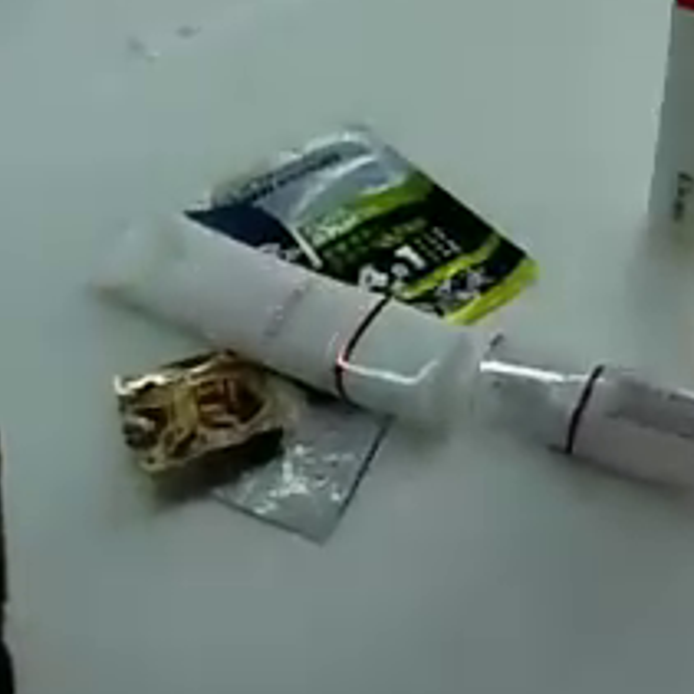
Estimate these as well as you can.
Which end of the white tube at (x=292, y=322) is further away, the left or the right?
Left
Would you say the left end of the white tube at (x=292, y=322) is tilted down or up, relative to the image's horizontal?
Up
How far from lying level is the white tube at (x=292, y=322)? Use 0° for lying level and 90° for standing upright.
6°
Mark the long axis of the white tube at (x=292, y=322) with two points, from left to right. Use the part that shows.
(x=118, y=242) and (x=472, y=389)
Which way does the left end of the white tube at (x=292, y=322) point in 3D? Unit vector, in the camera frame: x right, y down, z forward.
(-0.79, -0.31, 0.53)
